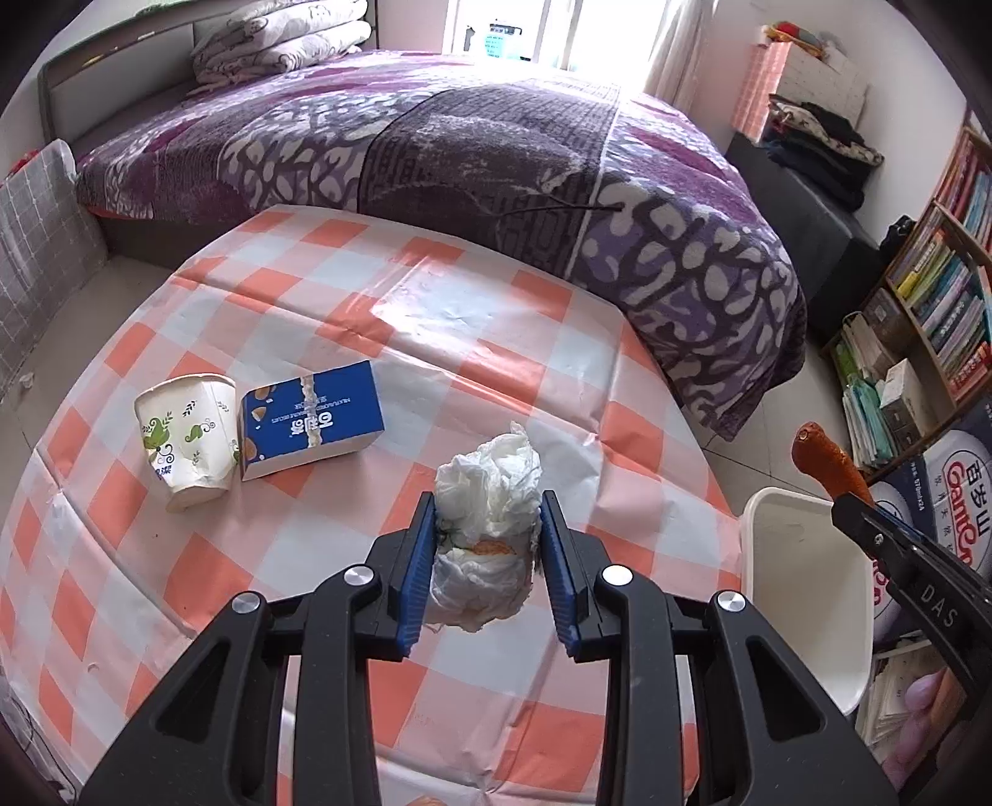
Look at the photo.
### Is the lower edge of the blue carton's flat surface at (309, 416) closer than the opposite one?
Yes.

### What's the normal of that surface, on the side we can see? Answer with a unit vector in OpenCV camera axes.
[0.12, -0.51, -0.85]

